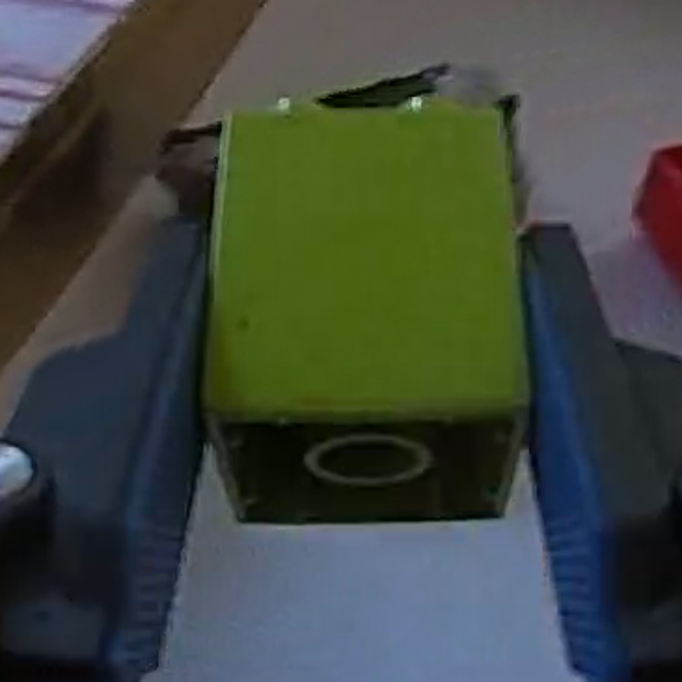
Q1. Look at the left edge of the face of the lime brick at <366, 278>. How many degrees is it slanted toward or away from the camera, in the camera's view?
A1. 0°.

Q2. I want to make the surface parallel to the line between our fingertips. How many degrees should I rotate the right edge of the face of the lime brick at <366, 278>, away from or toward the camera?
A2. Turn it 1° away from the camera.

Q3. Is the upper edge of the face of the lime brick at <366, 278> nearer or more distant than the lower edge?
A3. More distant.

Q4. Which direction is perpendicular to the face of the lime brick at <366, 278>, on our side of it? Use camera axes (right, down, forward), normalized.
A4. (-0.02, -0.47, -0.88)

